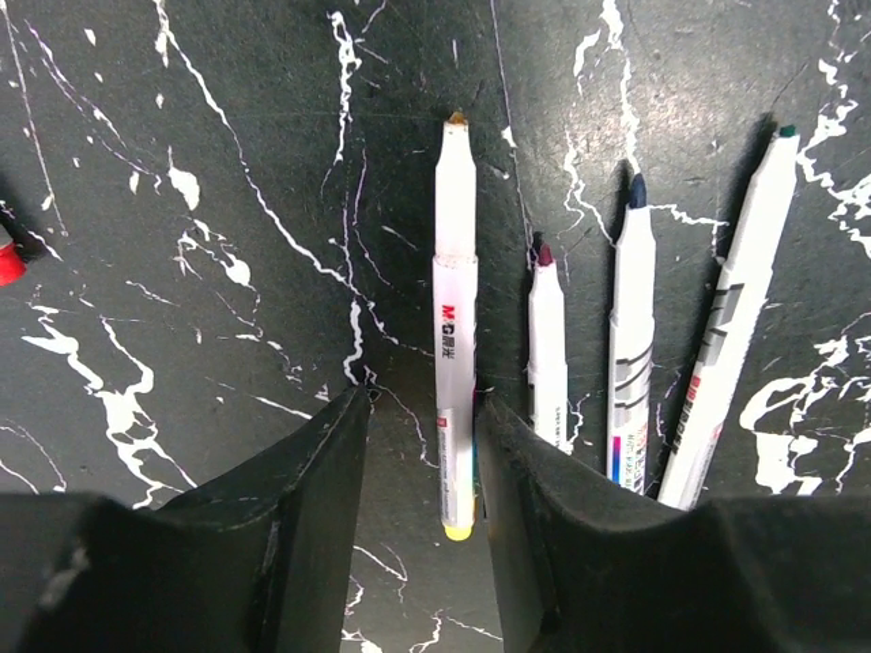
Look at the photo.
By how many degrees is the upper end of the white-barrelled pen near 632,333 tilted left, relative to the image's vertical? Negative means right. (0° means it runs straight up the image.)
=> -3
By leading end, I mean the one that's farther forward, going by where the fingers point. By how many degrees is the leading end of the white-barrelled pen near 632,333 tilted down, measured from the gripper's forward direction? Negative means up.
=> -72
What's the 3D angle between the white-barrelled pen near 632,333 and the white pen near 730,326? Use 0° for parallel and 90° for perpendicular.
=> 6°
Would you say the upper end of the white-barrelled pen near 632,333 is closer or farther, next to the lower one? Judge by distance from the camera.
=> closer
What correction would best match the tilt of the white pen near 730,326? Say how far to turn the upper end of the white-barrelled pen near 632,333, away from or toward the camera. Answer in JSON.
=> {"turn": "away", "degrees": 1}
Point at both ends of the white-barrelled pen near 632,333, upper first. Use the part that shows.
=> 640,174 and 623,490
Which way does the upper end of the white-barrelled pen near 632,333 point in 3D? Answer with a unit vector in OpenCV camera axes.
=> x=-0.15, y=-0.84, z=-0.52
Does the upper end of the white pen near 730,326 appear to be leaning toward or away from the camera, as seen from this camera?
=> toward
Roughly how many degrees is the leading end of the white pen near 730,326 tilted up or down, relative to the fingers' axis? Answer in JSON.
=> {"direction": "up", "degrees": 74}
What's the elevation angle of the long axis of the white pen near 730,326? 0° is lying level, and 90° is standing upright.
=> 2°
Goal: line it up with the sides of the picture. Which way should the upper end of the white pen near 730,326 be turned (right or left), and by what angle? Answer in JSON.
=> {"turn": "left", "degrees": 17}
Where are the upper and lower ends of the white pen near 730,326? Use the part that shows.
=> 791,127 and 673,507
